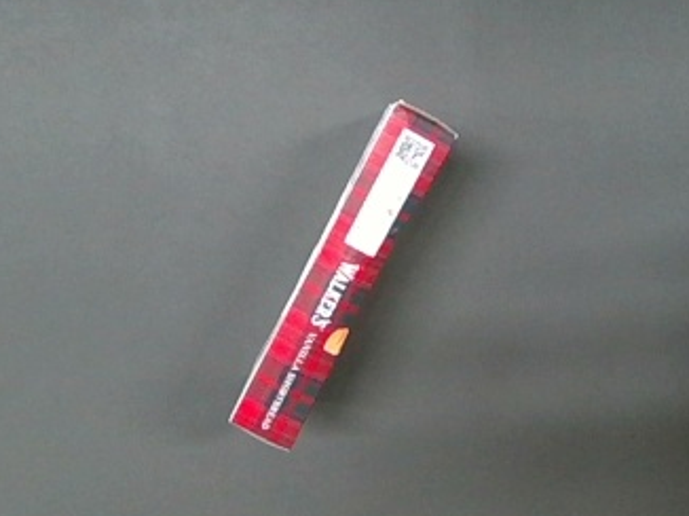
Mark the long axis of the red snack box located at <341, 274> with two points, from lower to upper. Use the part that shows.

<257, 436> and <425, 112>

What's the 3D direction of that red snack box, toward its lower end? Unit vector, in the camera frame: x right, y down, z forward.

x=-0.45, y=0.87, z=0.18

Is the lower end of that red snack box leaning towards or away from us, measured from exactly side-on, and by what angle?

away by 12 deg

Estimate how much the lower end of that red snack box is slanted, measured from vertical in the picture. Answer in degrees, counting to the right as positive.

-27

